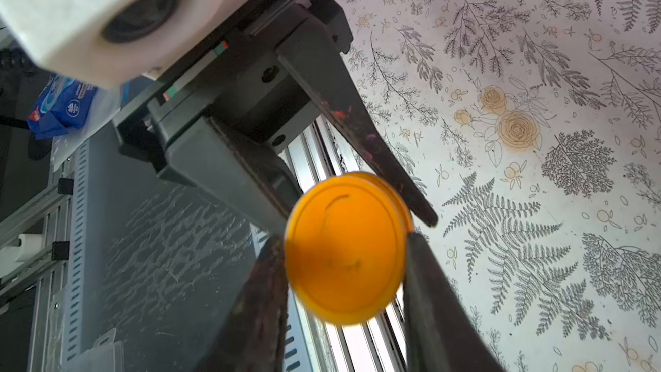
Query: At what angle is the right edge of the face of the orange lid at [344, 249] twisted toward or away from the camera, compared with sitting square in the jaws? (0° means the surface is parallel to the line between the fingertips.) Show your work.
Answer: Normal (right, down, forward): (-0.16, 0.07, -0.99)
Line between the fingertips: (1.00, 0.01, -0.04)
Result: Toward by 7°.
